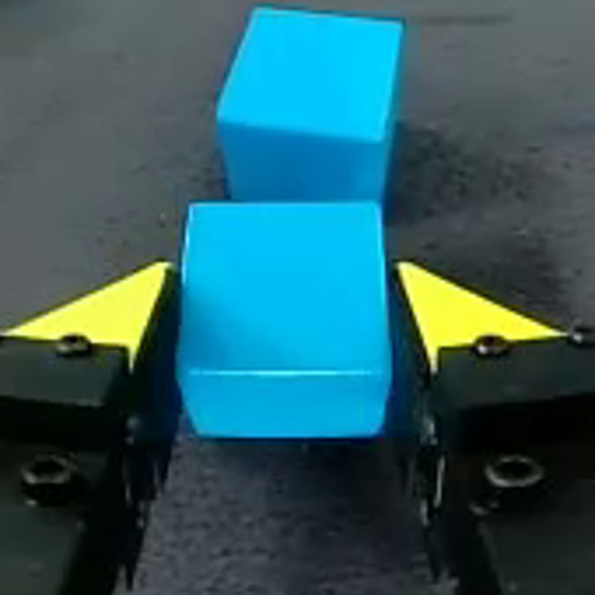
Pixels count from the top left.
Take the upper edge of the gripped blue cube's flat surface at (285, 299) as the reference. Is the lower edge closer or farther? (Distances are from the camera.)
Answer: Closer.
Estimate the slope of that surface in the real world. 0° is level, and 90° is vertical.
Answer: 2 degrees.
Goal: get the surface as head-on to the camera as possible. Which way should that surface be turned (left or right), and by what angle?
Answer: Turn it right by 2 degrees.
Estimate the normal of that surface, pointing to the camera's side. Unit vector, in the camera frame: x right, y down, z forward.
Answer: (-0.02, -0.50, -0.87)
